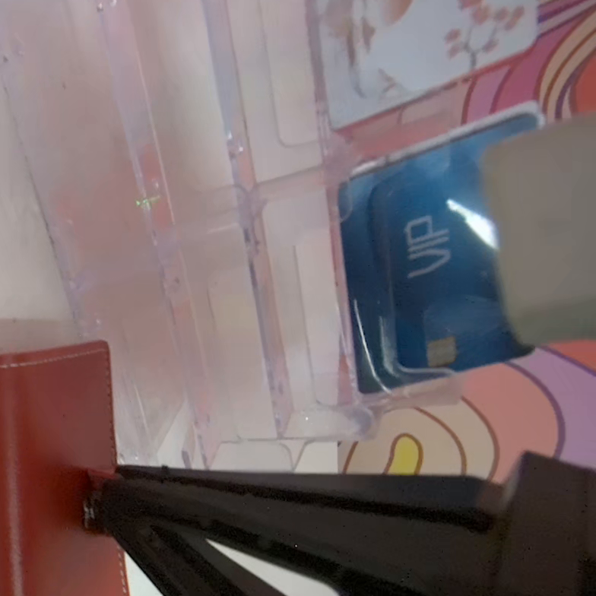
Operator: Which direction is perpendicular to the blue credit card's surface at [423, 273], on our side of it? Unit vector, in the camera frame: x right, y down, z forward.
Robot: [0.39, 0.32, -0.86]
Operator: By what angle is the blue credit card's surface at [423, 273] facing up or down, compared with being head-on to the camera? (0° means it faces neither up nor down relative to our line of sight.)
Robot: 20 degrees down
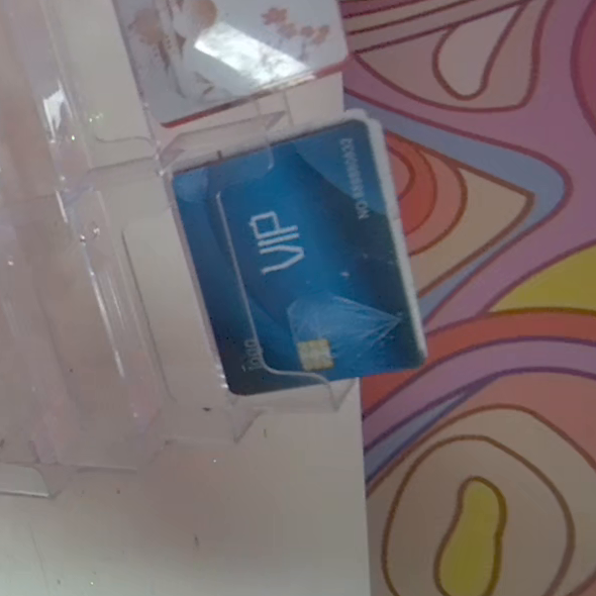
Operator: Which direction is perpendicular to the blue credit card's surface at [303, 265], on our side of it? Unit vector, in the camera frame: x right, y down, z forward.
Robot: [0.33, 0.35, -0.88]
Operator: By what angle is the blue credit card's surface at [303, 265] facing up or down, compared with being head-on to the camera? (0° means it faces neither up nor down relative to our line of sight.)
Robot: 20 degrees down
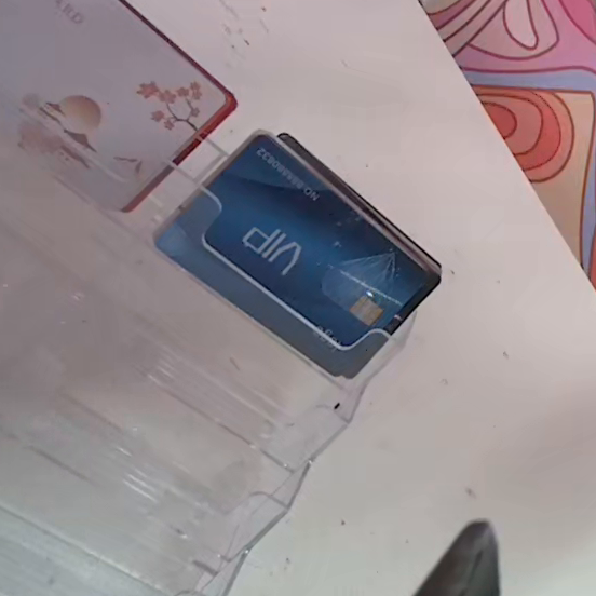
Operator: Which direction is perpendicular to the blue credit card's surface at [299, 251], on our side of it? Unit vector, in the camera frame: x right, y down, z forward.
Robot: [-0.03, 0.28, -0.96]
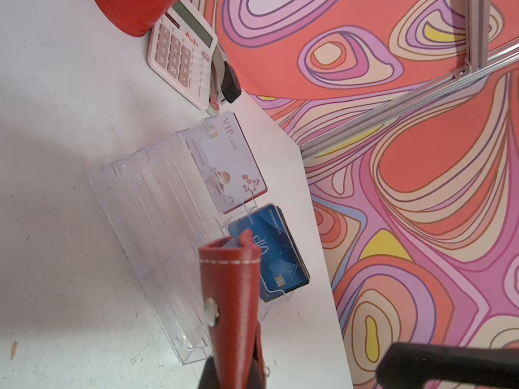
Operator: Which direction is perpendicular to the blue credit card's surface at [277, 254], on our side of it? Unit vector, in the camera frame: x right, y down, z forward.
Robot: [0.04, 0.10, -0.99]
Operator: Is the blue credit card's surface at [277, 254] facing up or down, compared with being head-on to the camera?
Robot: down
